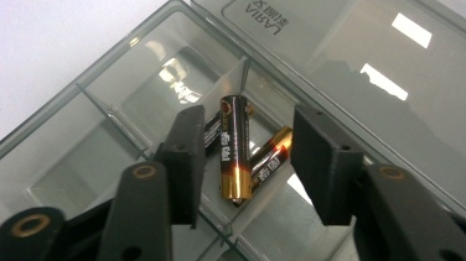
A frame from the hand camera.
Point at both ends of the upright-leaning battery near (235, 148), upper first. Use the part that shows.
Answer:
(233, 95) and (237, 204)
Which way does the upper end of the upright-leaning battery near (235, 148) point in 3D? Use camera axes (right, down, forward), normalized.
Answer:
(-0.04, -0.97, 0.24)
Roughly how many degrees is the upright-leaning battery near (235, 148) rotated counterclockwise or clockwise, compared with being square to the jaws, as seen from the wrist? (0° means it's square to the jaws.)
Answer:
counterclockwise by 2°
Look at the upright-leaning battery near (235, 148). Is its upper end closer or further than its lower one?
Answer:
further
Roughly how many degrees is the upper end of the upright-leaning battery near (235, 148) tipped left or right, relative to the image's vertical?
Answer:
left by 2°
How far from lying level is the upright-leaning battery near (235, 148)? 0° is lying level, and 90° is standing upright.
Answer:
0°
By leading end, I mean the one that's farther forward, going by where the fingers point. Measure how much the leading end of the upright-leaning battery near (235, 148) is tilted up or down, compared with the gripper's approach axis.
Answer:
up by 55°
